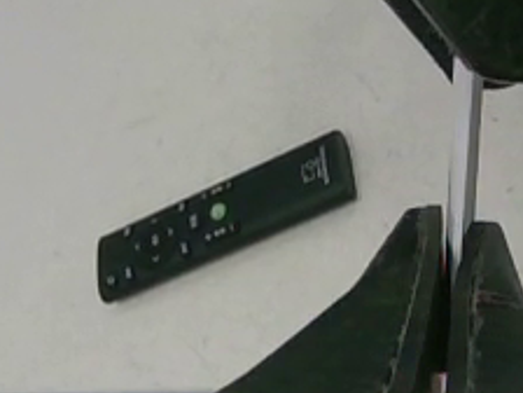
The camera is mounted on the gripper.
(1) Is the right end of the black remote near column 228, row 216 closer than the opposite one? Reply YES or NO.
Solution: YES
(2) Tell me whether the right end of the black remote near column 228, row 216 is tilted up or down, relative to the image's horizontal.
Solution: Up.
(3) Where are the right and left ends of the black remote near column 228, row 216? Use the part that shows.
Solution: column 354, row 160 and column 92, row 276
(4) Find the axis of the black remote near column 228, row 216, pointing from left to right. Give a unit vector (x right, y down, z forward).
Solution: x=0.81, y=-0.36, z=-0.46
